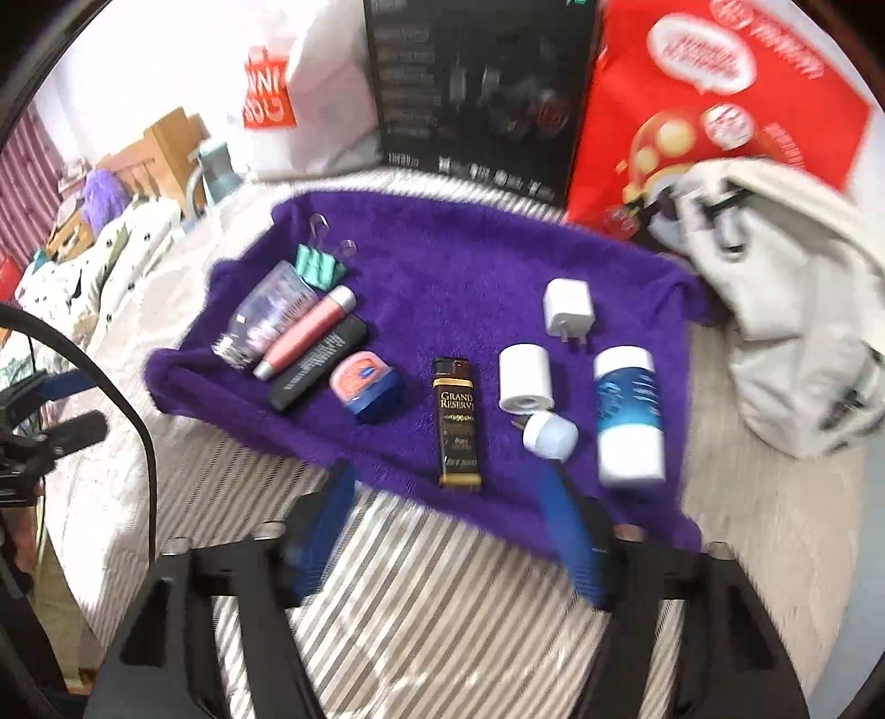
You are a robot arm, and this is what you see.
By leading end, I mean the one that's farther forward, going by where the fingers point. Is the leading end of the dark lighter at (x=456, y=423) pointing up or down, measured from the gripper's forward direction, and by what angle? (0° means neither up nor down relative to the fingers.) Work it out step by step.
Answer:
Ends: upper (x=450, y=355); lower (x=461, y=491)
Axis, lower to upper (right, down, forward): (-0.06, -0.86, 0.51)
Fingers: (0.02, -0.21, 0.98)
Result: 47 degrees up
